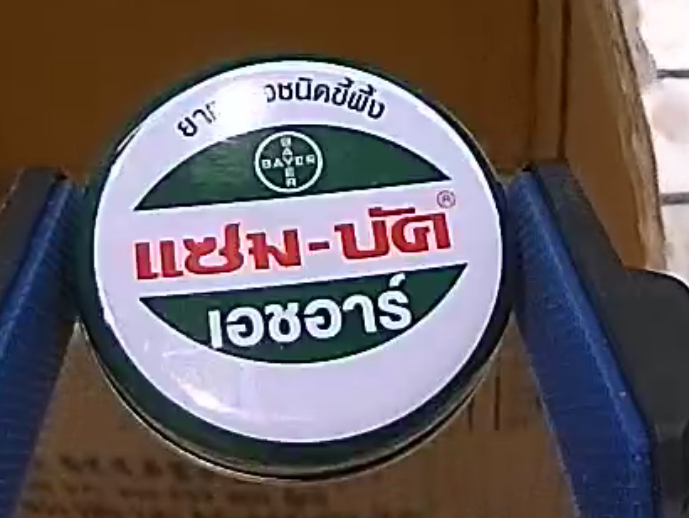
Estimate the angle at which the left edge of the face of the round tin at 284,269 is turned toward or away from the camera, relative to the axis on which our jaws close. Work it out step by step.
Normal (right, down, forward): [0.06, -0.32, -0.95]
Line between the fingertips: [1.00, -0.01, 0.06]
Result: 0 degrees.
